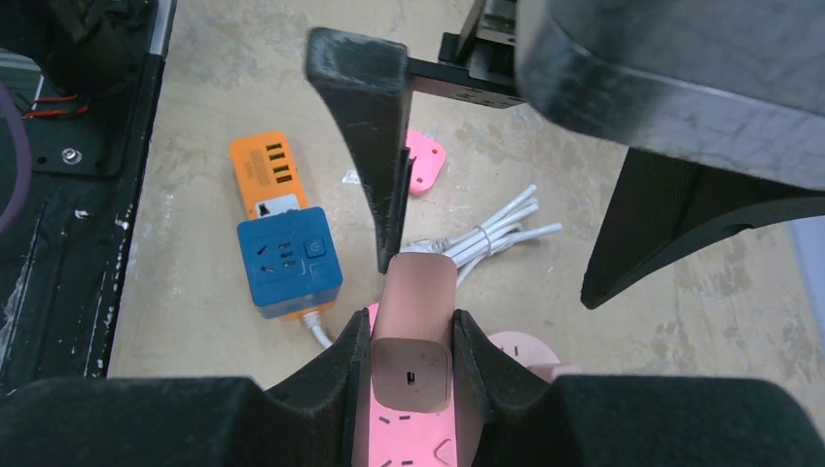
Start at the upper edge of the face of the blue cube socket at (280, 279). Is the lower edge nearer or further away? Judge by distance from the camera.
nearer
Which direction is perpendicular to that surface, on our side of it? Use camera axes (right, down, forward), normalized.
(0.25, -0.29, -0.92)
